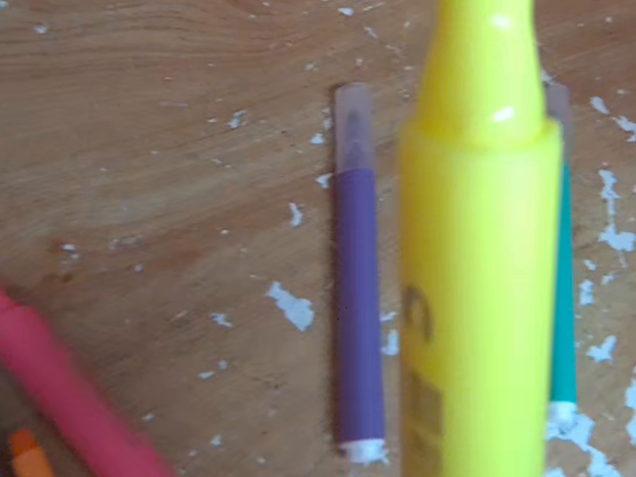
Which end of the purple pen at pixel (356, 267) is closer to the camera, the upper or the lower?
lower
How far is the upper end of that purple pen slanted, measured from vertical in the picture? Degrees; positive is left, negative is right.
2
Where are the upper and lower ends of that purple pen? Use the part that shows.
(351, 84) and (362, 463)
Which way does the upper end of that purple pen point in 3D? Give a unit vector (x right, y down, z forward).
(-0.02, -0.95, 0.32)
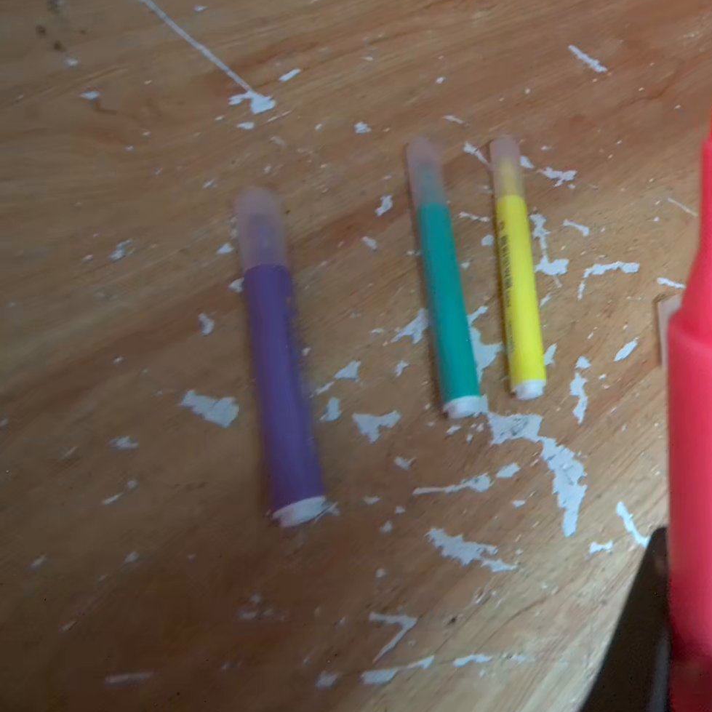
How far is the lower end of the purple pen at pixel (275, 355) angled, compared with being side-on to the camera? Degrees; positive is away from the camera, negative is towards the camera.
-21
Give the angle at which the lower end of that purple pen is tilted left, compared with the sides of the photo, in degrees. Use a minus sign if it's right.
-8
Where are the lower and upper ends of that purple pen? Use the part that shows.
(299, 524) and (253, 188)
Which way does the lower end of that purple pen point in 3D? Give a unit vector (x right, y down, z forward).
(0.19, 0.93, -0.32)
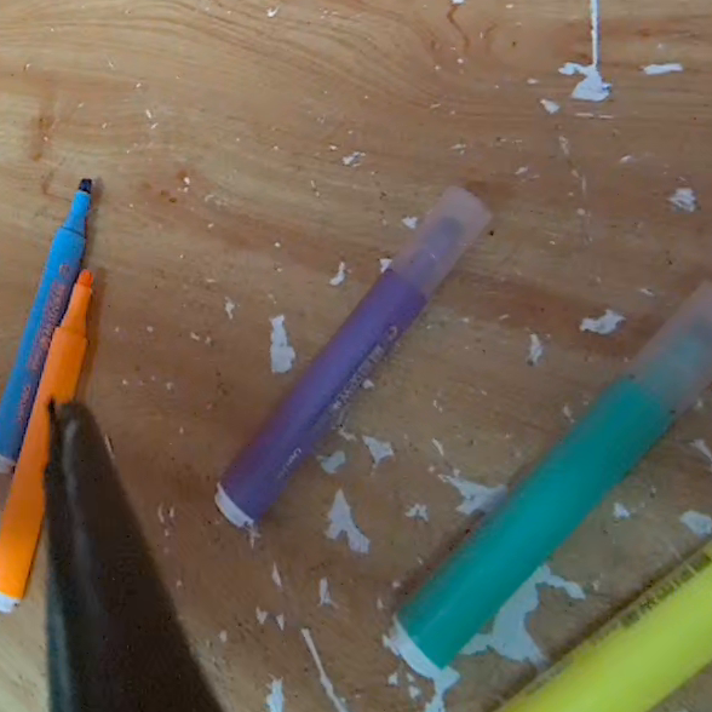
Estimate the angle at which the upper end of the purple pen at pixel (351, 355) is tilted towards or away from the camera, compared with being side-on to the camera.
1° towards
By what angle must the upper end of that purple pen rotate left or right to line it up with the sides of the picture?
turn it 39° left
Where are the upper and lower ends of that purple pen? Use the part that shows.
(478, 199) and (223, 514)
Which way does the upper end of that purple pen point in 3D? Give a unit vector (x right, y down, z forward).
(0.66, -0.75, -0.01)
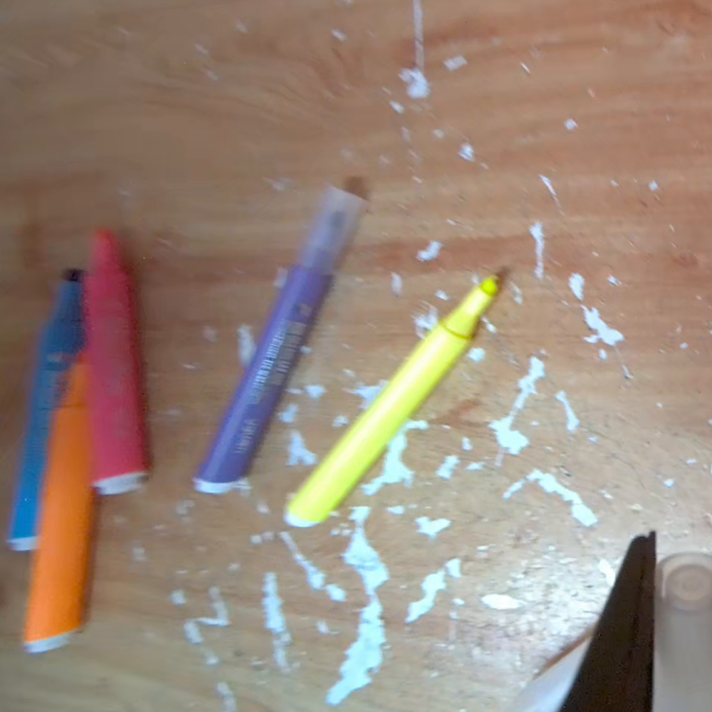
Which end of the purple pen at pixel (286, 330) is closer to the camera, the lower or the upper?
upper
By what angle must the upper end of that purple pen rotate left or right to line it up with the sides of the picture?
turn it 25° left
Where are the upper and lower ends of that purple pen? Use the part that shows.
(349, 192) and (212, 493)
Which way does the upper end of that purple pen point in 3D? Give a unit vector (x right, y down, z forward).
(0.33, -0.91, -0.25)
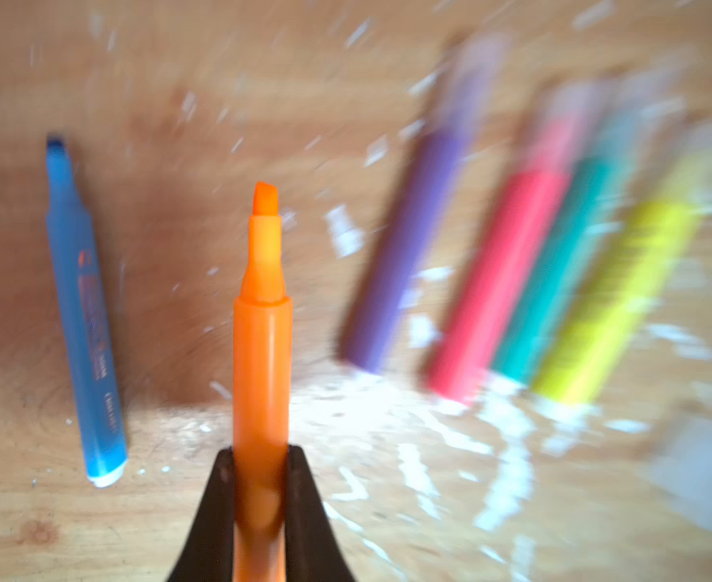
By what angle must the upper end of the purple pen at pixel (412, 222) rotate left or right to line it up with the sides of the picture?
turn it 22° left
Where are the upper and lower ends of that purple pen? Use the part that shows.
(488, 34) and (354, 366)
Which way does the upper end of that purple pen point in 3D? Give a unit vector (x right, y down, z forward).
(0.38, -0.92, 0.03)
